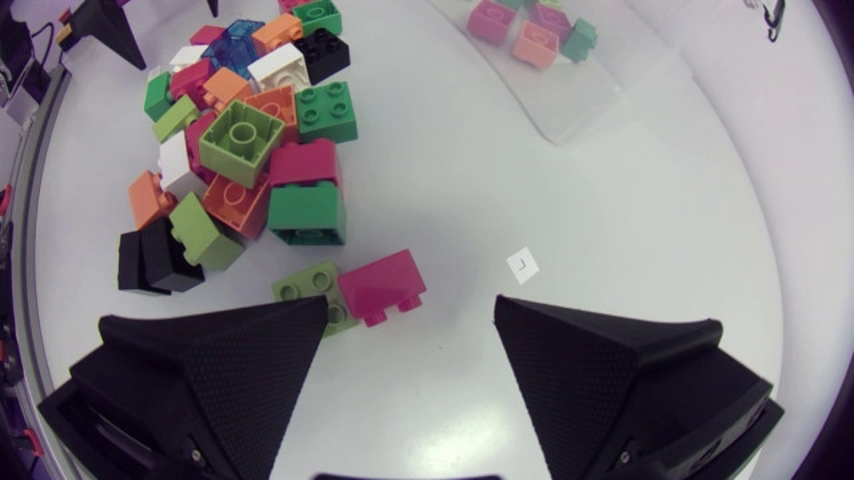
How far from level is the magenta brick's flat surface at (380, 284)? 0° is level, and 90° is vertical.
3°.
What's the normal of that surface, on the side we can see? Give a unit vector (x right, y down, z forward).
[0.17, -0.21, -0.96]
